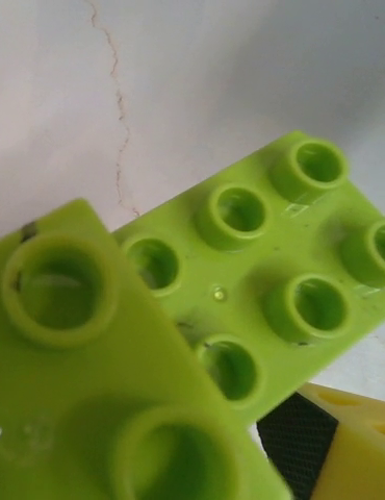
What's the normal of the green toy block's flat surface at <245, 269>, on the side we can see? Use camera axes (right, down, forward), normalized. (0.34, -0.32, -0.88)
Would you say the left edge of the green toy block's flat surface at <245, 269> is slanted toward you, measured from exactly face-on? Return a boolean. True
